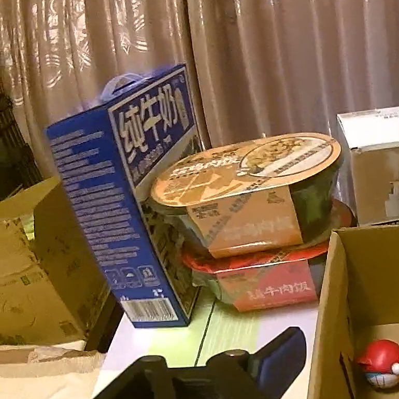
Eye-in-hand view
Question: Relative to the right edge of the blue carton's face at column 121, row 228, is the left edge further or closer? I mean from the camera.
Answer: Further

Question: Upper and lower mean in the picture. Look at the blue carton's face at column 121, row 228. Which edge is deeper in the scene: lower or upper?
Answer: Lower

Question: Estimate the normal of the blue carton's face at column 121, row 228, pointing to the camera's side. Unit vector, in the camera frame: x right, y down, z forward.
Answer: [-0.28, 0.48, -0.83]

